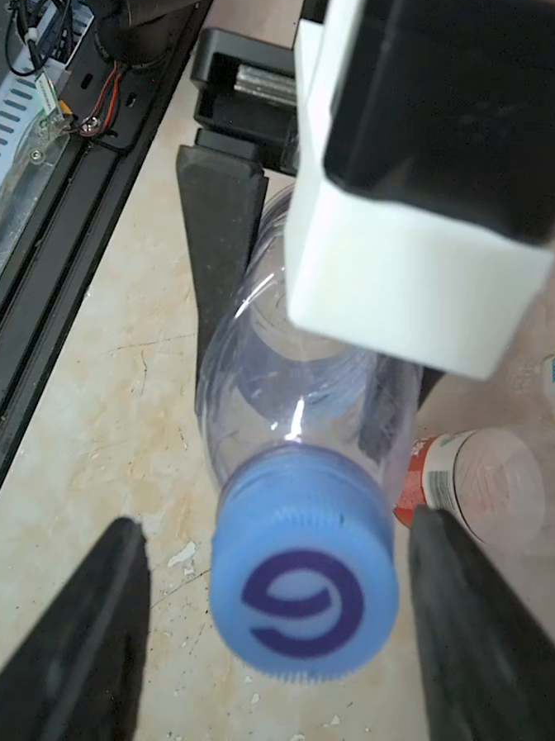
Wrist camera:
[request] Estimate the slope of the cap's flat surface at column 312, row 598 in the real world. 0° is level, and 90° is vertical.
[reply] 36 deg
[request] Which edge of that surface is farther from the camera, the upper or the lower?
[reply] the lower edge
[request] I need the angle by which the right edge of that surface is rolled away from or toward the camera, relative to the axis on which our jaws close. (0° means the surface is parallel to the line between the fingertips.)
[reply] 1 deg toward the camera
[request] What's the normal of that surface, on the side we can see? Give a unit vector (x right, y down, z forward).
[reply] (-0.03, 0.44, -0.90)
